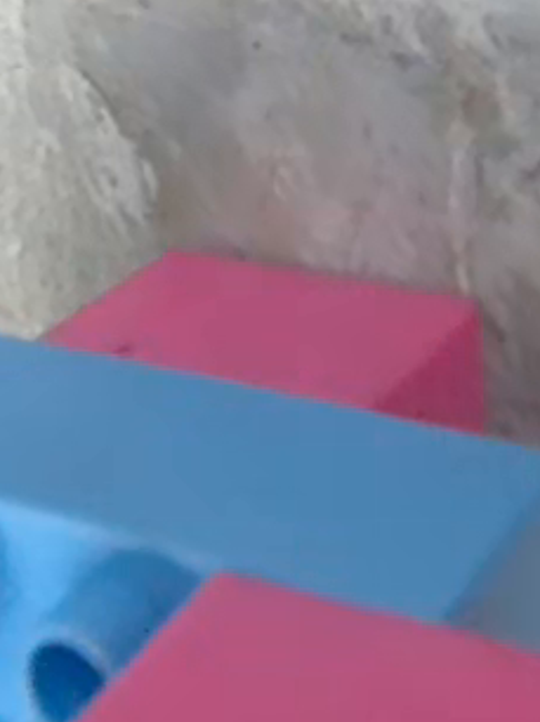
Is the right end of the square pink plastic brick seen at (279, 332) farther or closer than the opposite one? closer
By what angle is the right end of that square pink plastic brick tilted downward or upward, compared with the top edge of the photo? 10 degrees down
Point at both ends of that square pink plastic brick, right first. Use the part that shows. (496, 370) and (58, 293)
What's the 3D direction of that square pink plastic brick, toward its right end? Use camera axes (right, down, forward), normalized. x=0.82, y=0.15, z=-0.55
